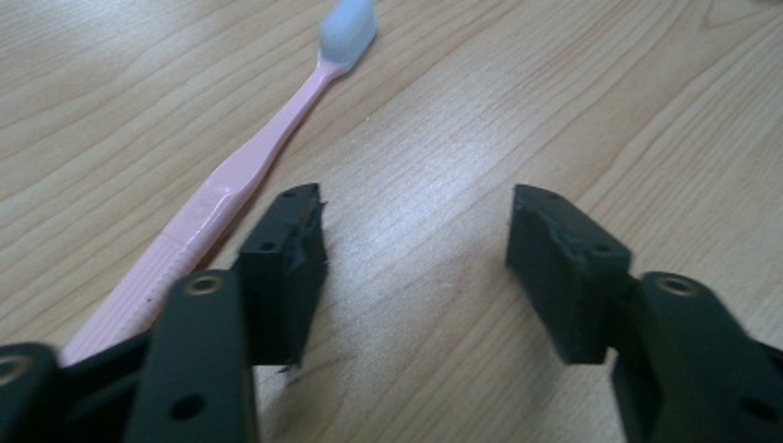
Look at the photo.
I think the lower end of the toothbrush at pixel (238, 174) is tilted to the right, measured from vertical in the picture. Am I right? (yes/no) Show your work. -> Ends: lower (80, 371); upper (376, 5)
Result: No.
